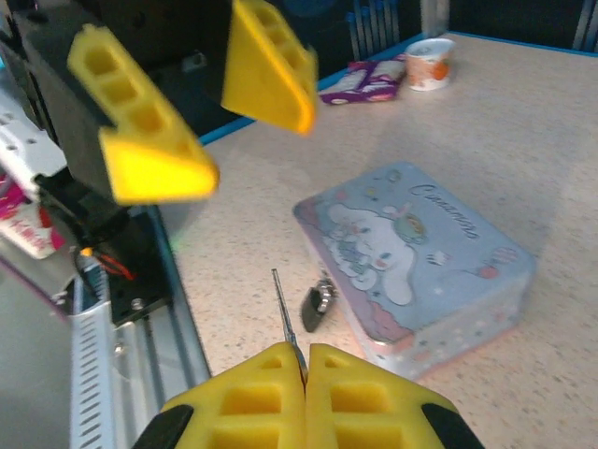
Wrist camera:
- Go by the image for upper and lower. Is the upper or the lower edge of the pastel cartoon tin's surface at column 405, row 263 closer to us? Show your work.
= Normal (right, down, forward): x=-0.25, y=-0.73, z=-0.64
Result: the lower edge
